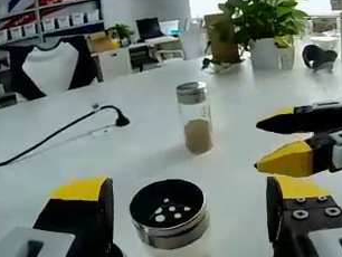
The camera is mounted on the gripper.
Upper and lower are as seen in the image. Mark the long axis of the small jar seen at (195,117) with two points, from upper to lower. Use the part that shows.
(189,82) and (201,153)
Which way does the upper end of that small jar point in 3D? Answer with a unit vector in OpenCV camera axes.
[-0.19, -0.88, -0.43]
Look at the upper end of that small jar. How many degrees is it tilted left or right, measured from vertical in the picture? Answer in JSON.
{"direction": "left", "degrees": 10}
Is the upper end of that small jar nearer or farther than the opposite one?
nearer
